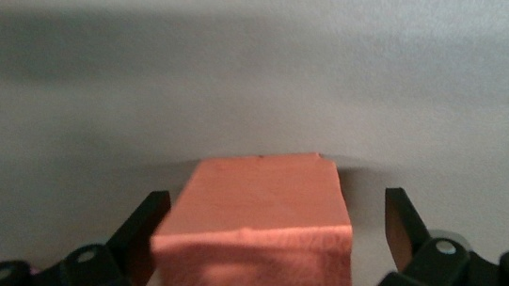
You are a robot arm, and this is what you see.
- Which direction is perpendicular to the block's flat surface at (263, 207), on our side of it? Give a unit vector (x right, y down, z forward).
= (-0.07, -0.94, -0.33)
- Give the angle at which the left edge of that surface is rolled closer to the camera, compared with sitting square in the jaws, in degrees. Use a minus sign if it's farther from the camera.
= -1
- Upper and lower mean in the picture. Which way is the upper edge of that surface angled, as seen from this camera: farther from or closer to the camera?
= Farther.
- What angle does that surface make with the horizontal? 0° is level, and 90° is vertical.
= 89 degrees.
